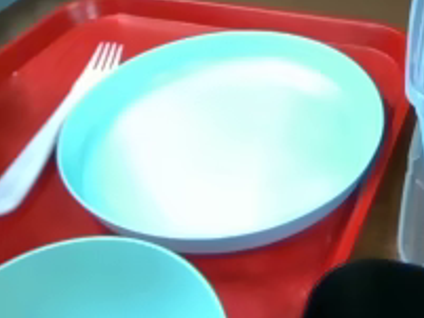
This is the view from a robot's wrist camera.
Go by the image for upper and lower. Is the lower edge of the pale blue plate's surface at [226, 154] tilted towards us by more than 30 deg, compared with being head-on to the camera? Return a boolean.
True
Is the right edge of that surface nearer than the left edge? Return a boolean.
True
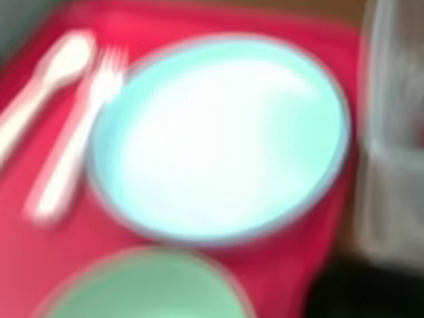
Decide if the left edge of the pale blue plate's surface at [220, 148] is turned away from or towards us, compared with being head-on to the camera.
Away.
